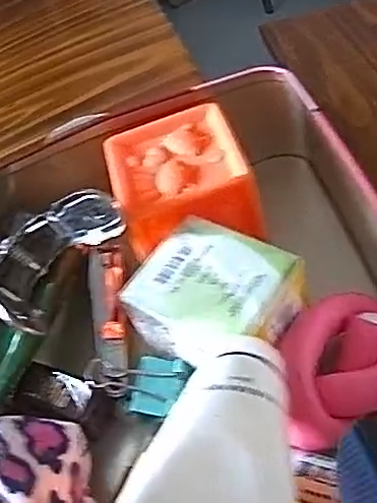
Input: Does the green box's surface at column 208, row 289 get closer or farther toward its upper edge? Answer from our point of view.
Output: farther
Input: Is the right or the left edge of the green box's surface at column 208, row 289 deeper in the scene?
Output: left
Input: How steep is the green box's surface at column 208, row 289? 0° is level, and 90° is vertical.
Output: 1°
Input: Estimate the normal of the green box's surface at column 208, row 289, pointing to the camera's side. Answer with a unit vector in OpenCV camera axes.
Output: [-0.26, -0.59, -0.76]
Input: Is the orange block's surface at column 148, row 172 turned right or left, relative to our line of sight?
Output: left
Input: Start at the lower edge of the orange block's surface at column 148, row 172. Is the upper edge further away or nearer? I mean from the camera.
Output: further away
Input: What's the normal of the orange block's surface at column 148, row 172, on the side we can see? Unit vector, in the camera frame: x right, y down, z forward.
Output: [-0.19, -0.57, -0.80]
